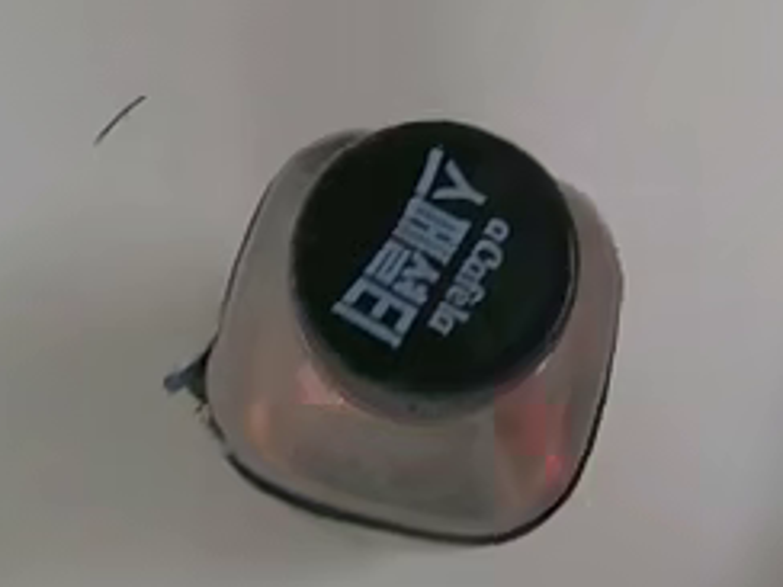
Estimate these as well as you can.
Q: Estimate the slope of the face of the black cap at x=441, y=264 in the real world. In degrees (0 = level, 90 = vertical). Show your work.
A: Normal (right, down, forward): x=-0.02, y=-0.22, z=-0.98
Up: x=0.03, y=-0.21, z=-0.98
Result: 3 deg
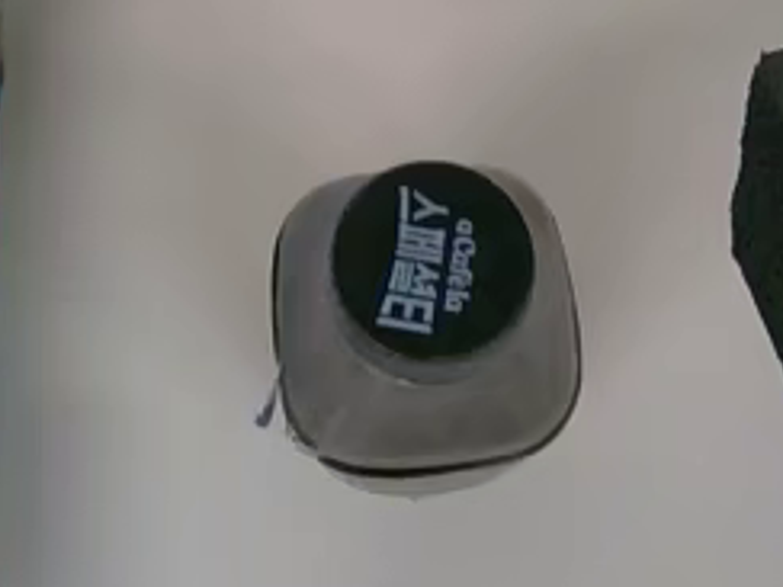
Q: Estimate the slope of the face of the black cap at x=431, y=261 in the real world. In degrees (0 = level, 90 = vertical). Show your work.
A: Normal (right, down, forward): x=-0.01, y=-0.15, z=-0.99
Up: x=0.00, y=-0.19, z=-0.98
Result: 3 deg
